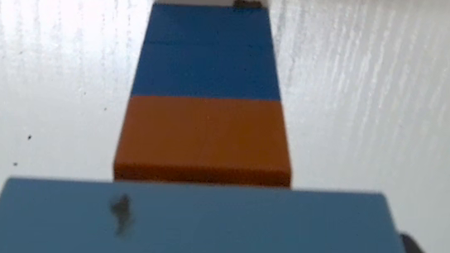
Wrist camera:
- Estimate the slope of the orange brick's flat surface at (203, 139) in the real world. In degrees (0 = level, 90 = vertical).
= 89°
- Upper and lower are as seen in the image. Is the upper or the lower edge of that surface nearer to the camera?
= Lower
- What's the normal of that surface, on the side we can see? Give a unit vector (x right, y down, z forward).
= [0.04, -0.79, -0.61]
